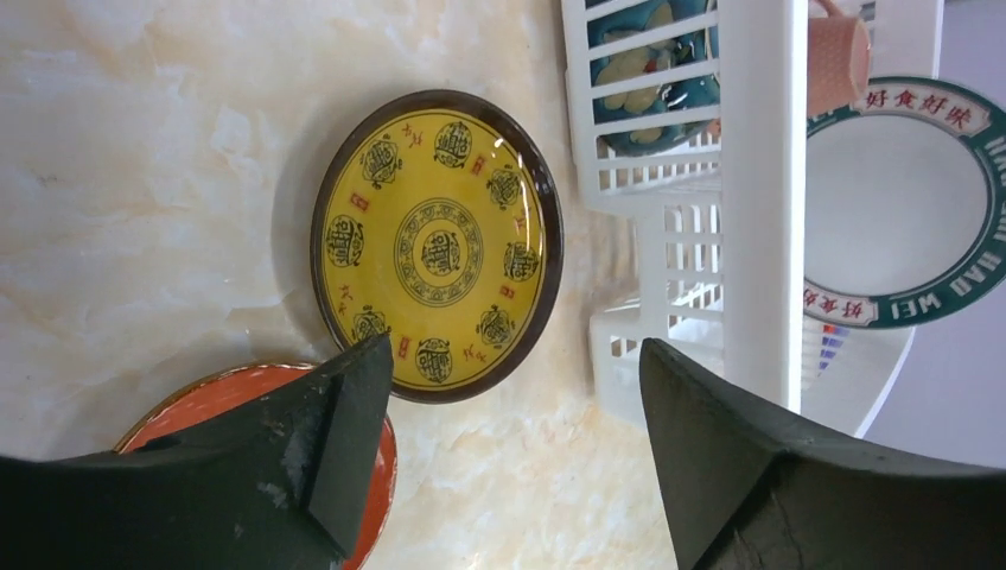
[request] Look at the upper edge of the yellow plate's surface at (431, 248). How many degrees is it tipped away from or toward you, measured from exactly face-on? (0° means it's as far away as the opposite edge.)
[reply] Toward me by 2°.
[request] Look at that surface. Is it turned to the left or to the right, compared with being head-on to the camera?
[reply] To the right.
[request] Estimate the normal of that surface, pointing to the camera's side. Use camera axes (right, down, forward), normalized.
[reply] [0.67, 0.09, -0.74]
